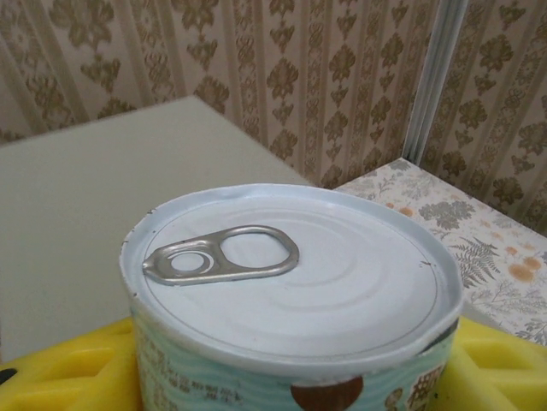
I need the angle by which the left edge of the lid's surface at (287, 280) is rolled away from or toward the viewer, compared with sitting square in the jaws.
Toward the viewer by 5 deg
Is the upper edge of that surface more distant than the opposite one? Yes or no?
Yes
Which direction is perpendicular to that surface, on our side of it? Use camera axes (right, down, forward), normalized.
(0.06, -0.89, -0.45)
